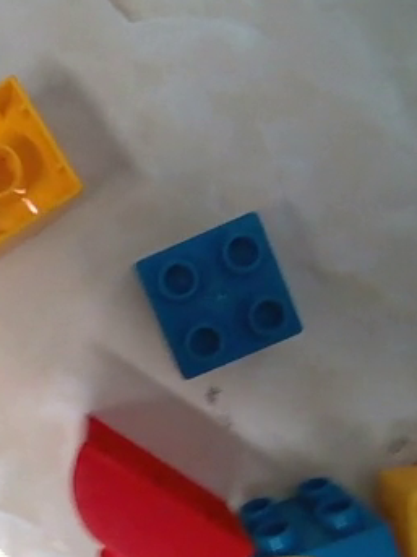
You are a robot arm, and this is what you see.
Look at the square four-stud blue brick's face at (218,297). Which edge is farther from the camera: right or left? Right.
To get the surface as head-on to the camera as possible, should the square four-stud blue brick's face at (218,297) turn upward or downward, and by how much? 0°.
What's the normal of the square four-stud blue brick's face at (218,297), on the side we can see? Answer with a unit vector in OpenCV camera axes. (0.17, -0.03, -0.99)
